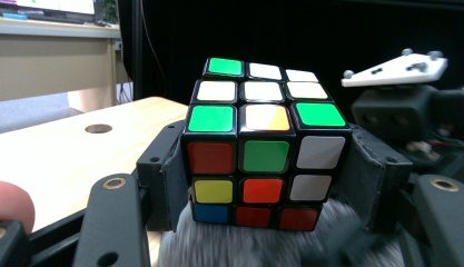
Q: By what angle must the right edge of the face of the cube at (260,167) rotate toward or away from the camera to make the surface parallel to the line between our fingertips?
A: Turn it 1° away from the camera.
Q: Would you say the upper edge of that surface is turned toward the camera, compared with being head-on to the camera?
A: Yes.
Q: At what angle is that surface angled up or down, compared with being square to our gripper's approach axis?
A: 17° down.
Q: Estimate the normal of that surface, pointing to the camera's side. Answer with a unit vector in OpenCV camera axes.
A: (-0.03, 0.56, -0.83)
